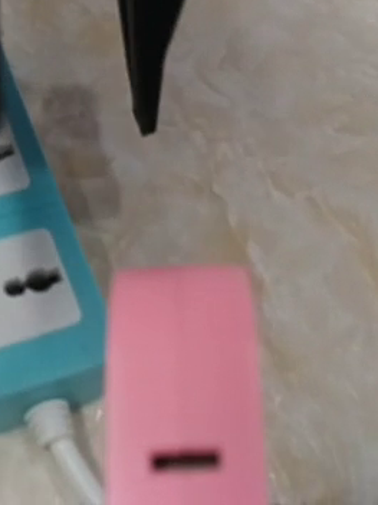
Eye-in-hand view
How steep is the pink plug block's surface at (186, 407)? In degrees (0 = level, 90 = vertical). 9°
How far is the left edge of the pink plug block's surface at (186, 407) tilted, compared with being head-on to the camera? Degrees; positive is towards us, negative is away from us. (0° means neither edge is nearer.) 0
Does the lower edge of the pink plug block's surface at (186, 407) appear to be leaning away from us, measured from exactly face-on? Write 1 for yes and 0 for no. 0
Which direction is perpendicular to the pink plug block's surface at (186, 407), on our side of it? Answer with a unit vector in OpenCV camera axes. [0.00, -0.49, -0.87]
